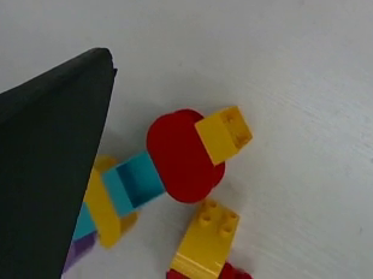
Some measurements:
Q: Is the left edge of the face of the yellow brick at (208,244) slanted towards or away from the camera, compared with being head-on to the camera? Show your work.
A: Normal (right, down, forward): x=0.24, y=-0.47, z=-0.85
Result: Towards the camera
